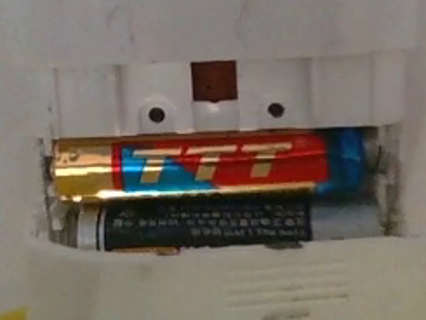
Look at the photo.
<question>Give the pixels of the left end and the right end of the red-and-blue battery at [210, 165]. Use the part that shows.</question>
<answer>[51, 174] and [367, 156]</answer>
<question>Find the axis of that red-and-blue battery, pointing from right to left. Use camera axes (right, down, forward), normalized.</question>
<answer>(-1.00, 0.05, -0.01)</answer>
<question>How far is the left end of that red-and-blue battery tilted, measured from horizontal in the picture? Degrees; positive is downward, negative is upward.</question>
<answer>3</answer>
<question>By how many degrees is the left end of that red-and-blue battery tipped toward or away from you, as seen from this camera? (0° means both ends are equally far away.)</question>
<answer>0°.</answer>
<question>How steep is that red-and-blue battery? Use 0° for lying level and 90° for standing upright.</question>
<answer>3°.</answer>
